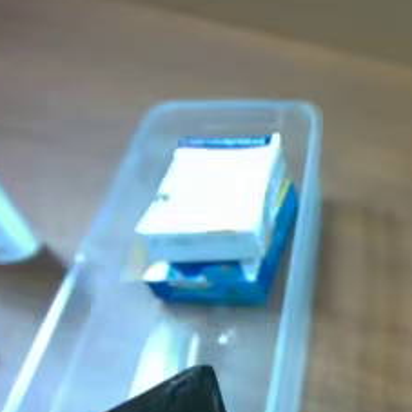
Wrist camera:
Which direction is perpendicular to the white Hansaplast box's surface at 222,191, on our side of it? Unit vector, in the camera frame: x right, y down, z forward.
(-0.18, -0.69, -0.70)
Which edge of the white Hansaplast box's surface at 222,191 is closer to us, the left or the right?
Right
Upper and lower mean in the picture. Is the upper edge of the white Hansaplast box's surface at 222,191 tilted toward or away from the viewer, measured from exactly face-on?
Away
